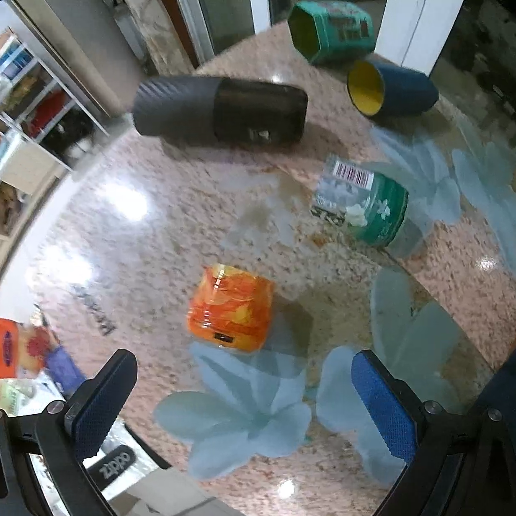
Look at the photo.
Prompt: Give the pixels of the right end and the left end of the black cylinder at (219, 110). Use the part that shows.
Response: (304, 124) and (132, 109)

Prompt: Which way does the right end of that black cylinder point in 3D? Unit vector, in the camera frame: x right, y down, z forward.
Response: [0.98, 0.19, 0.00]

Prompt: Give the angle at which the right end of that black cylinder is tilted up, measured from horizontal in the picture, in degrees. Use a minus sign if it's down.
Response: -5

